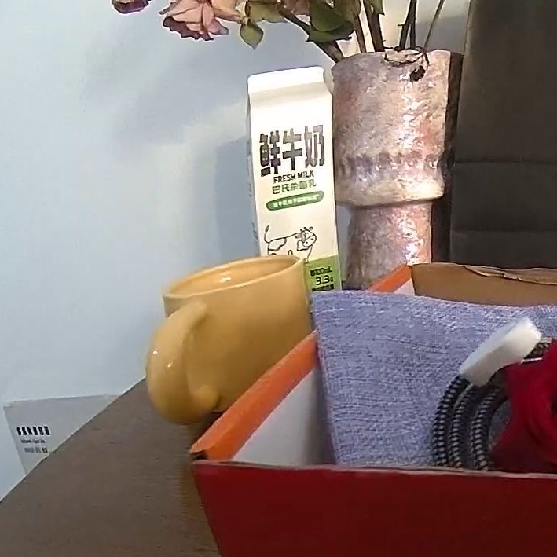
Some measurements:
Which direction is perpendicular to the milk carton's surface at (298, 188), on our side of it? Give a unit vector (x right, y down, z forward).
[0.14, 0.14, -0.98]
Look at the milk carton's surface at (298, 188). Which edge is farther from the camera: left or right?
Right.
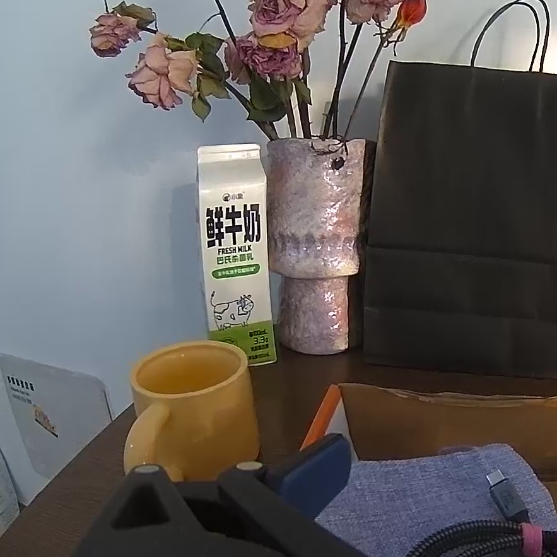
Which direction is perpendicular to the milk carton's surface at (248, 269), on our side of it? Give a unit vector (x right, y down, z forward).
[0.25, 0.21, -0.95]
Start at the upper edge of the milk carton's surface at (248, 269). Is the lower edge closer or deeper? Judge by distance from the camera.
Deeper.
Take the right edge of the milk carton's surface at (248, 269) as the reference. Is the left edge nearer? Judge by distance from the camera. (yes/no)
Yes.
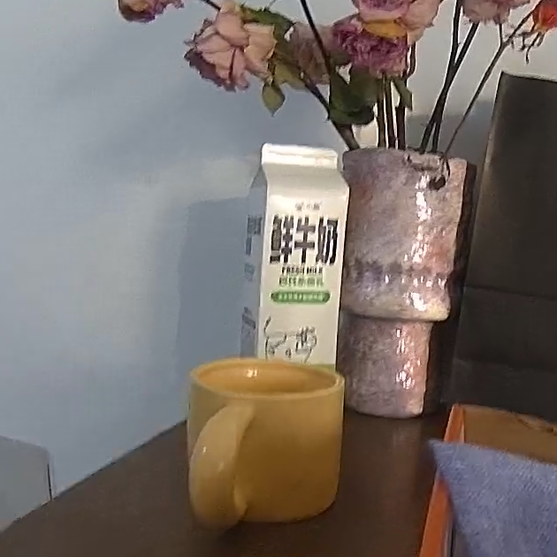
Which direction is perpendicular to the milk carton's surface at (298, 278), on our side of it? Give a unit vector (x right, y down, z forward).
[0.26, 0.08, -0.96]
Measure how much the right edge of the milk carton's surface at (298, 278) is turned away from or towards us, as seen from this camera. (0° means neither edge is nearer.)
17° away.
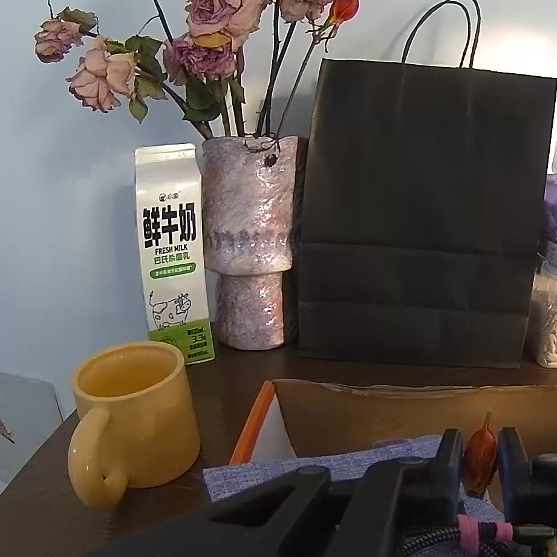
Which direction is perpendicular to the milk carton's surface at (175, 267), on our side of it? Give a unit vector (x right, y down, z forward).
[0.37, 0.21, -0.91]
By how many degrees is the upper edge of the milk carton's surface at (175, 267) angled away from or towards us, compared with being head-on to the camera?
11° towards.
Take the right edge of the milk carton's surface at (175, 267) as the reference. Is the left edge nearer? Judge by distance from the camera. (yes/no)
Yes.
